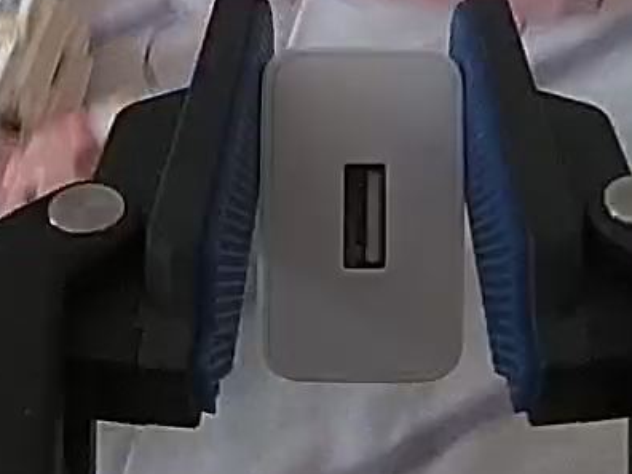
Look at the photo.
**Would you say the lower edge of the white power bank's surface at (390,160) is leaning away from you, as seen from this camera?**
No

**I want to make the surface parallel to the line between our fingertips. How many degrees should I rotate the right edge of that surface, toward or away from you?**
0 deg

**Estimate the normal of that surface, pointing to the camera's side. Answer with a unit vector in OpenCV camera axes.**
[-0.02, -0.28, -0.96]

